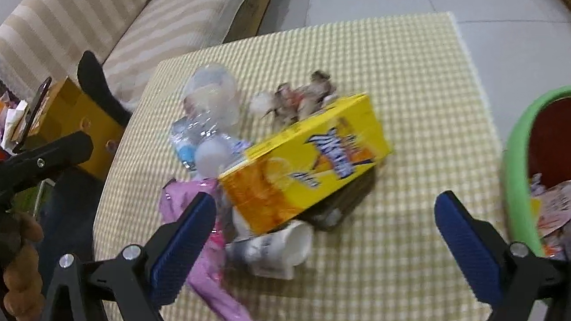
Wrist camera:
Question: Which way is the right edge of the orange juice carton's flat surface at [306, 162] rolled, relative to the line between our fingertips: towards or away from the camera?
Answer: Away from the camera

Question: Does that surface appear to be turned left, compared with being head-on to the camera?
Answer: No

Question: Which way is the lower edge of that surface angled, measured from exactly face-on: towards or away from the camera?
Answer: Away from the camera

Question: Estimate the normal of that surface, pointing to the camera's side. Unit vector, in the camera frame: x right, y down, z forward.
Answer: (0.12, 0.21, -0.97)

